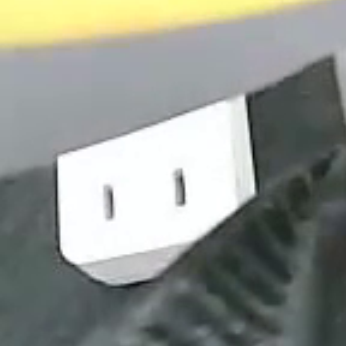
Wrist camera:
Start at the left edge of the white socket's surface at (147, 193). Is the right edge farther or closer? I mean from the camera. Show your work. Normal (right, down, forward): [-0.27, -0.32, -0.91]
Result: Closer.
